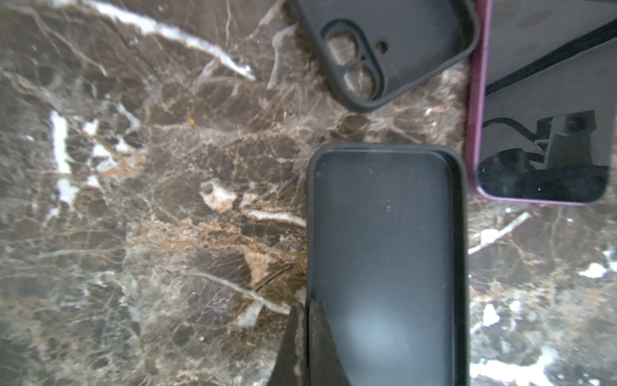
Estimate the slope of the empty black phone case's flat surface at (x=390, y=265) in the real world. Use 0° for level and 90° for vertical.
2 deg
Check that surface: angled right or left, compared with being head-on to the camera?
right
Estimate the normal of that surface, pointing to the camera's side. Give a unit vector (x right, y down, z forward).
[0.10, 0.01, -0.99]
